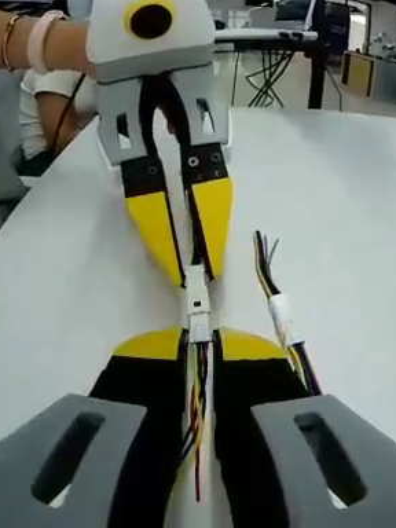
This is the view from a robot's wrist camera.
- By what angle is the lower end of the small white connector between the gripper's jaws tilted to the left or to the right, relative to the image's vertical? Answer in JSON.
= {"direction": "right", "degrees": 5}
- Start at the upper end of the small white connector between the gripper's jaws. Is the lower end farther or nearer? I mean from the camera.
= Nearer
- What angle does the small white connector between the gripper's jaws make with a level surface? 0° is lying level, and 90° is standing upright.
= 20°
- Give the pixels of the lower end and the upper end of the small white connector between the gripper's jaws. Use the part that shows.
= 201,342 and 194,265
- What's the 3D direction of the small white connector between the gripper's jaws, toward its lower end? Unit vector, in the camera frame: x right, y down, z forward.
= [0.09, 0.91, -0.41]
